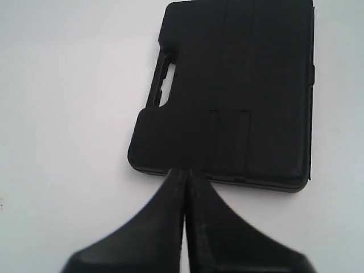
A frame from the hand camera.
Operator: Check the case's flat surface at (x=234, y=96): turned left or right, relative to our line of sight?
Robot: Left
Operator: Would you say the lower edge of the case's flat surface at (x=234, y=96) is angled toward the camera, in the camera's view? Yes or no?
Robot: Yes
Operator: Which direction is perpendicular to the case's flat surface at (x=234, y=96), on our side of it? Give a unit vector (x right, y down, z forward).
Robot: (-0.31, -0.36, -0.88)
